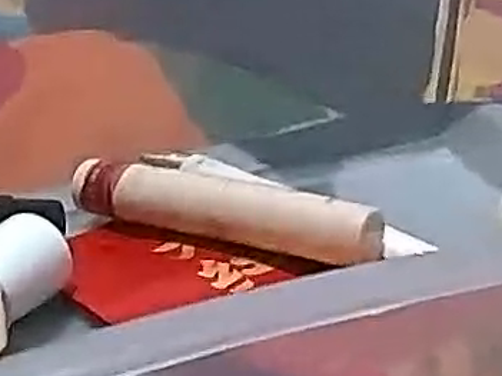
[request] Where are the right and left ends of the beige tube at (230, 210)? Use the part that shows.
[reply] (385, 245) and (73, 182)
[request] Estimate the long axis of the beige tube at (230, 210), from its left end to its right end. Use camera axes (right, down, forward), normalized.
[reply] (0.90, 0.18, -0.39)
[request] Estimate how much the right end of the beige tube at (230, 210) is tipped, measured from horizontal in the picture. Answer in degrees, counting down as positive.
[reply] 11
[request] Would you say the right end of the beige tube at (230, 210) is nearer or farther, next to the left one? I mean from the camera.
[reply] Nearer
